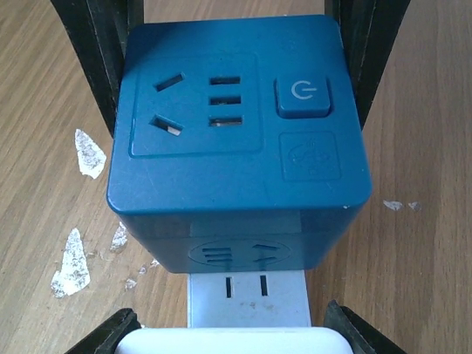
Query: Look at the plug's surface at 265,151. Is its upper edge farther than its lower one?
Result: yes
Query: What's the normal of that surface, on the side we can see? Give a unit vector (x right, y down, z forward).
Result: (-0.04, -0.46, -0.89)
